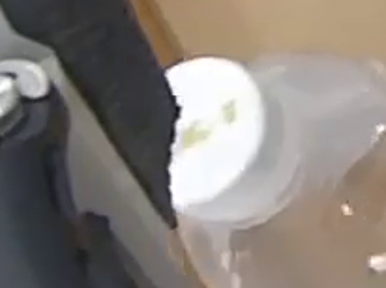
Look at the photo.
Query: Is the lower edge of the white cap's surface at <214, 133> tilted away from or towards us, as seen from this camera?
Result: Towards
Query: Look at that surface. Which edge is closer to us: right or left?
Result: Right
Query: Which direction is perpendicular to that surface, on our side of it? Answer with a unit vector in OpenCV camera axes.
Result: x=-0.45, y=-0.28, z=-0.85
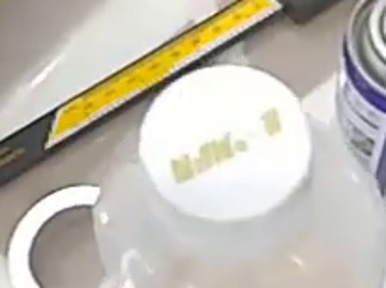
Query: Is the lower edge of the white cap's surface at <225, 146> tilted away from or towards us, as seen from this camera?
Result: Towards
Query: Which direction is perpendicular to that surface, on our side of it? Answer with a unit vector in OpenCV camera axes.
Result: x=-0.04, y=-0.30, z=-0.95
